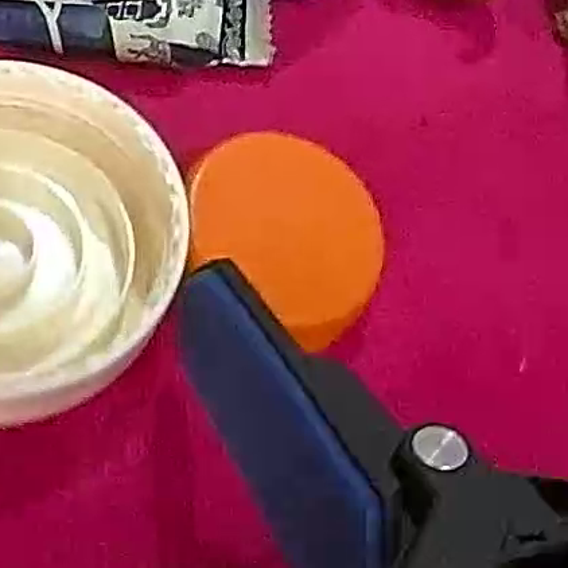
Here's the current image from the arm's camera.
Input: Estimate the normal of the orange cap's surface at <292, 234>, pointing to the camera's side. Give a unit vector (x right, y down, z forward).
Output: x=0.37, y=-0.43, z=-0.82
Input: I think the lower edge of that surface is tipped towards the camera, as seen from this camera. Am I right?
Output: yes
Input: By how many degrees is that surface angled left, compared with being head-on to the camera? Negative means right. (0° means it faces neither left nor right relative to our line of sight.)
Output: -25
